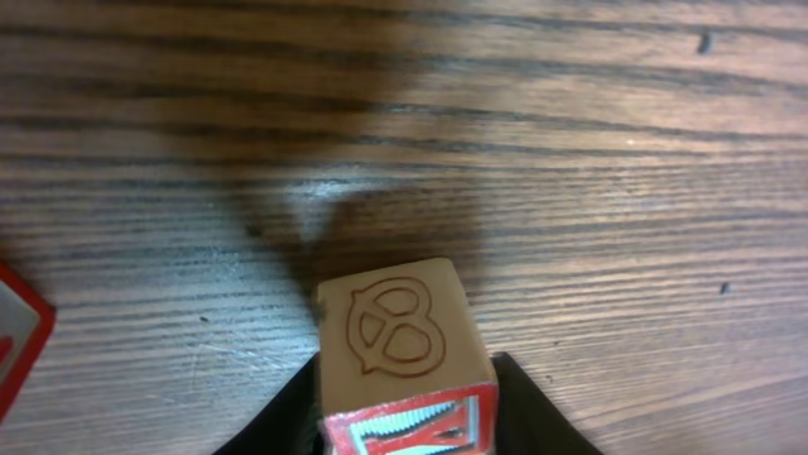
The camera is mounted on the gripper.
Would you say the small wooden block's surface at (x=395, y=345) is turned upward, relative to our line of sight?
Yes.

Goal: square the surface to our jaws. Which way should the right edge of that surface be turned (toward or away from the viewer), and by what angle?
Turn it away from the viewer by 5 degrees.

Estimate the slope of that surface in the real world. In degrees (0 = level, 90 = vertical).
84 degrees.

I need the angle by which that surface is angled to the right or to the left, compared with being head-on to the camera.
Left by 6 degrees.

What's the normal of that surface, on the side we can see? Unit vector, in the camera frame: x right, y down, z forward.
[-0.08, -0.71, -0.70]

